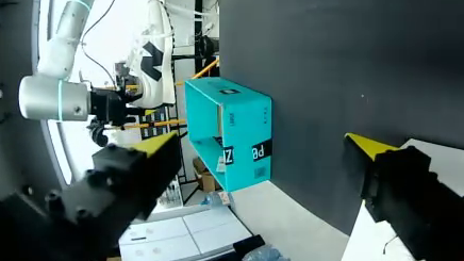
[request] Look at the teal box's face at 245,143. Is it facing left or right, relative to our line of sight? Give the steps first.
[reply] Normal (right, down, forward): [0.44, 0.33, -0.83]
Result: right
